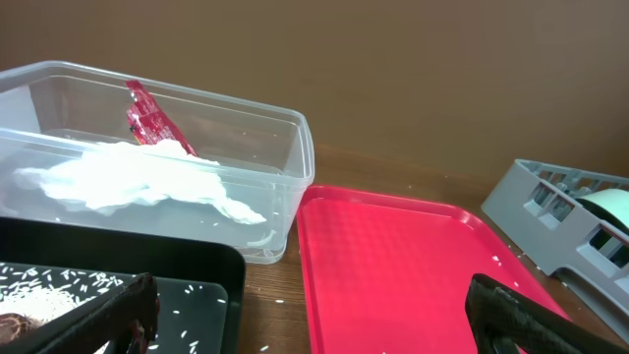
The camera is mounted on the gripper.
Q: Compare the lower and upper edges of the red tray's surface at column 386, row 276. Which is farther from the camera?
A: upper
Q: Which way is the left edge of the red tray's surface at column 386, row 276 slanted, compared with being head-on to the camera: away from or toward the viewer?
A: toward
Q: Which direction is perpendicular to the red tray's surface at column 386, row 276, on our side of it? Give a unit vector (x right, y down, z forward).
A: [0.25, -0.83, -0.49]
